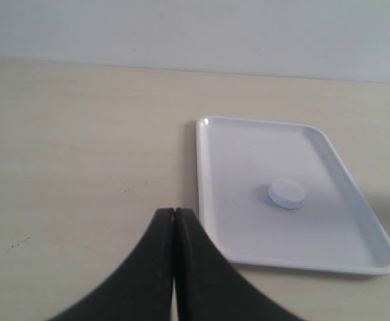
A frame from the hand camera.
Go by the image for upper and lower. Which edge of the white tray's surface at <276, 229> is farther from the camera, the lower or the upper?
The upper edge.

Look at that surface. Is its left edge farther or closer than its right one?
Closer.

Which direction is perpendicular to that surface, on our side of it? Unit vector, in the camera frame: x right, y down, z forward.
[0.12, -0.78, -0.61]

